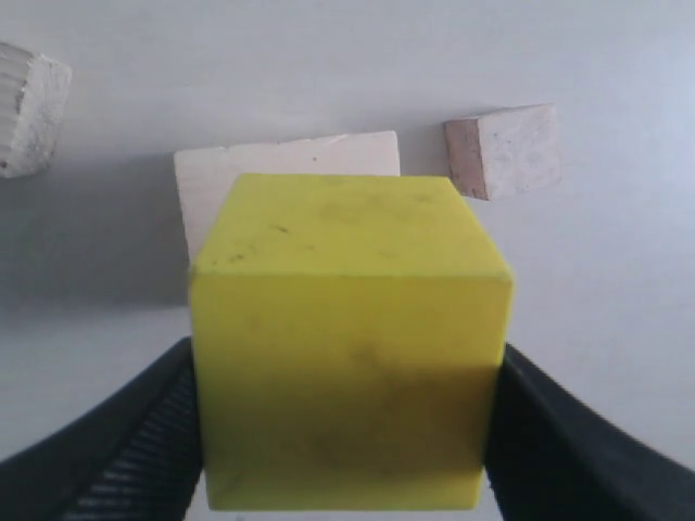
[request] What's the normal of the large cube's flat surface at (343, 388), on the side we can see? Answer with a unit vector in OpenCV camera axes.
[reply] (0.04, 0.42, -0.91)
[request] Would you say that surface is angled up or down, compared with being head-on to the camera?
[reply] down
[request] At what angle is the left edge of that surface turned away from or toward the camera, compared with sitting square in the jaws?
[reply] toward the camera by 2°
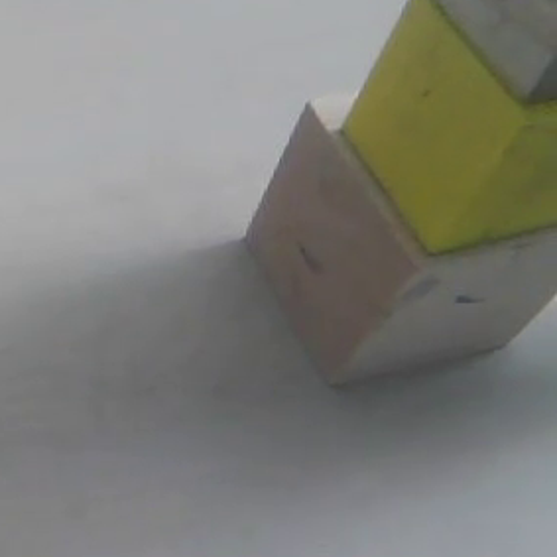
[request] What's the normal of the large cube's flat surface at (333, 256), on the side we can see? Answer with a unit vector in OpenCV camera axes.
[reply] (-0.85, 0.20, -0.49)
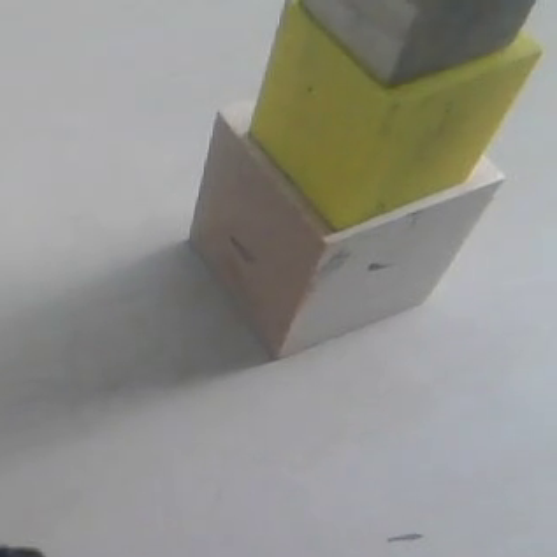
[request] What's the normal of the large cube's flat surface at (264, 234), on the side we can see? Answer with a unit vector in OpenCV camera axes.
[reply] (-0.81, 0.32, -0.49)
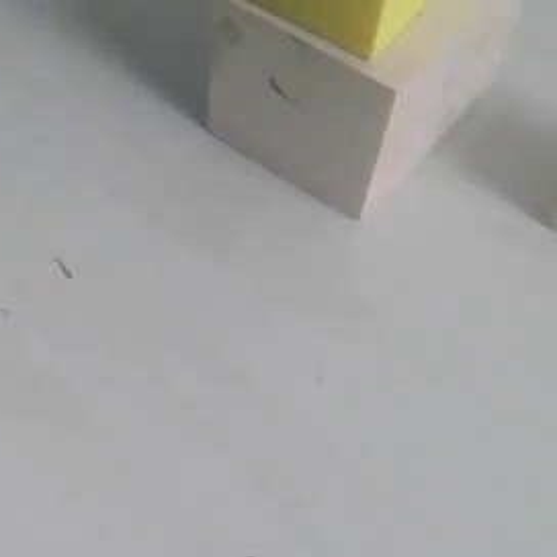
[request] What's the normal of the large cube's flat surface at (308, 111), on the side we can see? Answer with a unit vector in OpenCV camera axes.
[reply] (-0.62, 0.64, -0.45)
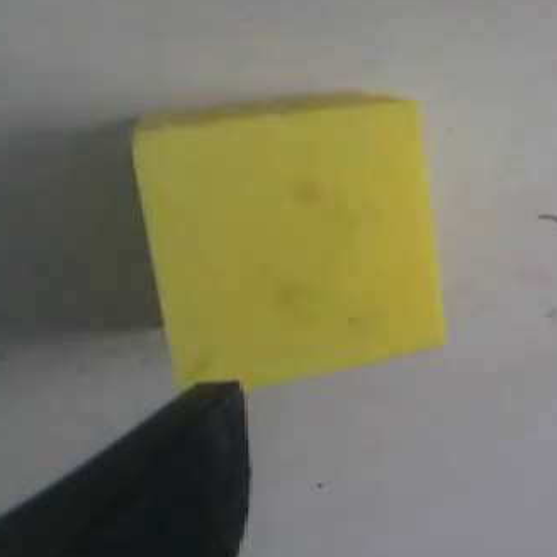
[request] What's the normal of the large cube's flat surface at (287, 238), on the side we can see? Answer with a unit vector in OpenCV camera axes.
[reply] (0.11, 0.21, -0.97)
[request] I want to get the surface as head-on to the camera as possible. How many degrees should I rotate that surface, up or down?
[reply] turn it up by 10°
